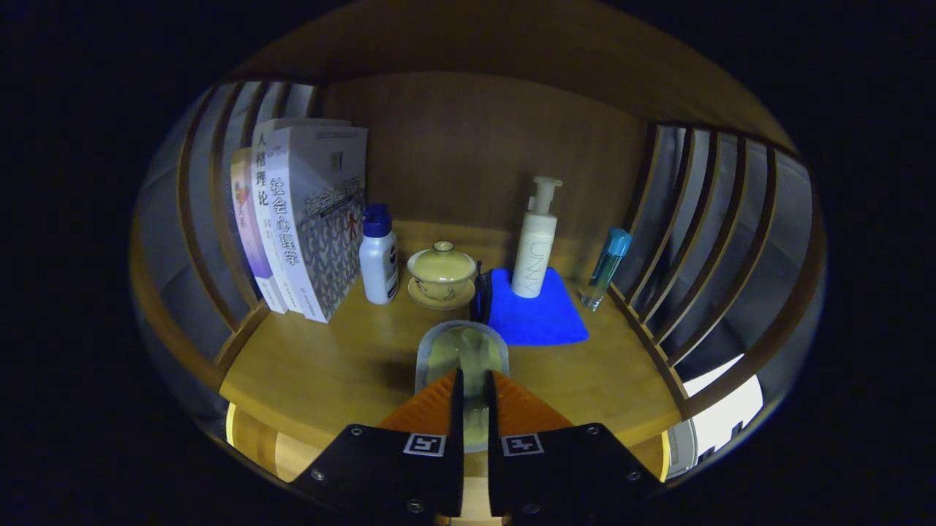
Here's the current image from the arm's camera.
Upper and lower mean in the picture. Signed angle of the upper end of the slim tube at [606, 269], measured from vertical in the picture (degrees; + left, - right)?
-25
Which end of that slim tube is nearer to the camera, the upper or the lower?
upper
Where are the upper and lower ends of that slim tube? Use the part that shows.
[623, 229] and [586, 308]
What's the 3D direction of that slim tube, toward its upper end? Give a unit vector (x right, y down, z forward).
x=0.06, y=-0.85, z=-0.53
